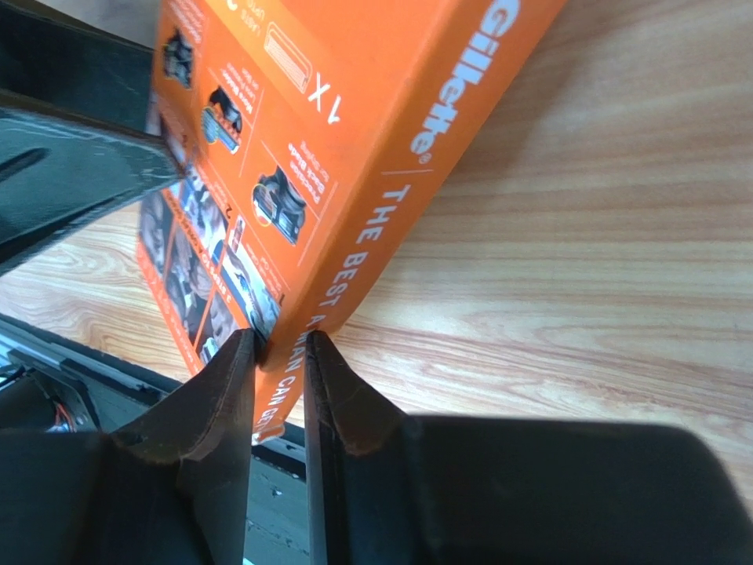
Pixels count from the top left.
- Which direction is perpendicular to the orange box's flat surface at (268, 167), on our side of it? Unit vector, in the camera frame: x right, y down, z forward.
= [-0.72, 0.24, -0.66]
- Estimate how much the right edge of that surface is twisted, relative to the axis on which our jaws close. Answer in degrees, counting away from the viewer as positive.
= -56
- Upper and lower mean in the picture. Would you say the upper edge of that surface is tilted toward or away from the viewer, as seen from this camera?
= Toward
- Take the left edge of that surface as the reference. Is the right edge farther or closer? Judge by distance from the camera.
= Closer
